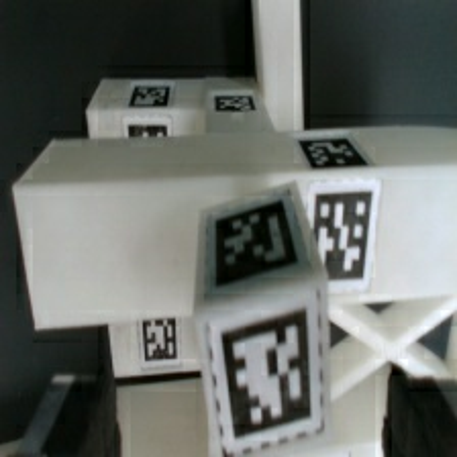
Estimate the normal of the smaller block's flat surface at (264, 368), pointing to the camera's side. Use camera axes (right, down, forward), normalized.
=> x=0.06, y=0.45, z=-0.89
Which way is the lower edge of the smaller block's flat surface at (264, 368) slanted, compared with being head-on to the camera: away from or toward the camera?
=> Away
